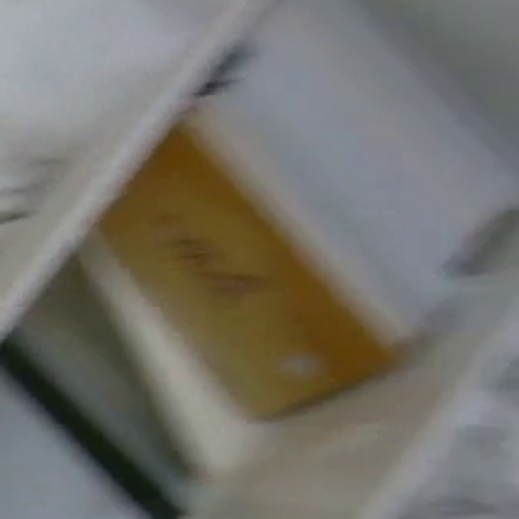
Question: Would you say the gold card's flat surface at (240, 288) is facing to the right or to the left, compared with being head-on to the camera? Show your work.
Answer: Normal (right, down, forward): [-0.48, 0.46, -0.75]
Result: left

